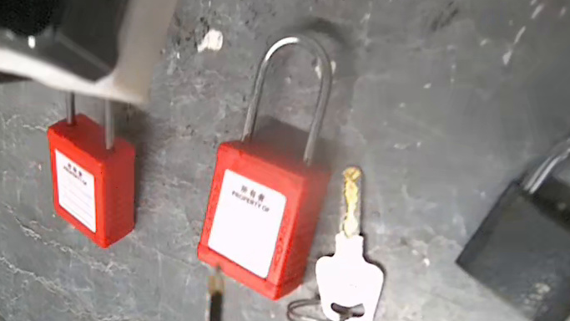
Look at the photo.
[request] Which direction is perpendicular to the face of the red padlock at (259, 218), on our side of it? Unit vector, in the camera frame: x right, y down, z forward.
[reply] (-0.48, 0.09, -0.87)
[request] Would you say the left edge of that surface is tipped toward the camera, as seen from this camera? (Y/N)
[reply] N
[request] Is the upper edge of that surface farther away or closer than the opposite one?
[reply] closer
